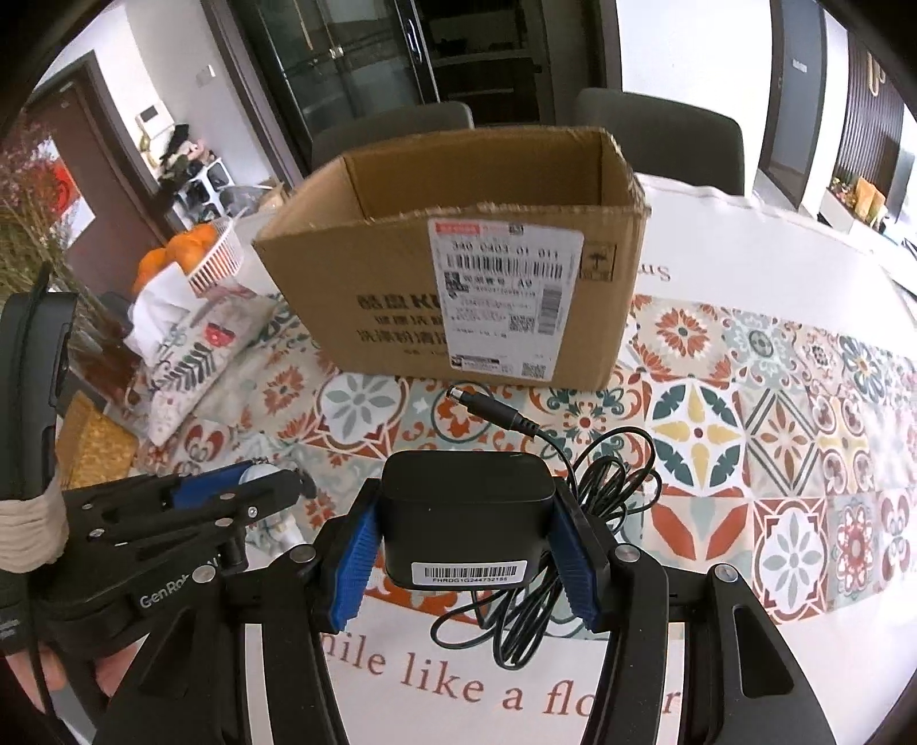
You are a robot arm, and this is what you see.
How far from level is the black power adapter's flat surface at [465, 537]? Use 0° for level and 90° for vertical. 43 degrees.
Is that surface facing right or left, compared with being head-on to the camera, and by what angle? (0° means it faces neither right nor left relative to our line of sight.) 0 degrees.
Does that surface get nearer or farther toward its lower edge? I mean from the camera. Farther.
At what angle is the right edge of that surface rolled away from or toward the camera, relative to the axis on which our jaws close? 0 degrees.
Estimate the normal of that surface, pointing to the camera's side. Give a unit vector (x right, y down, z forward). x=-0.02, y=0.11, z=-0.99
